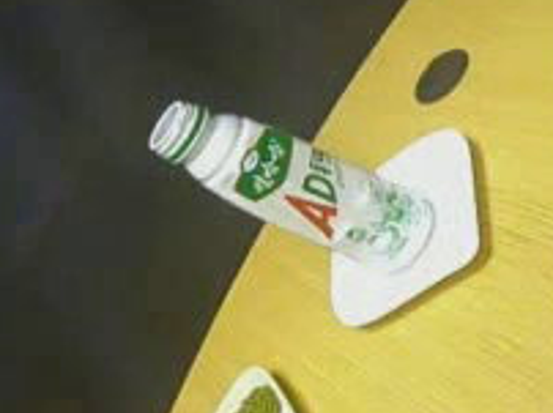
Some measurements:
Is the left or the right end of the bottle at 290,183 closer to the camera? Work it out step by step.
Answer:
Ends: left 157,120; right 422,249
Axis, right to left (right, down, forward): [-0.84, -0.48, -0.24]
Result: left
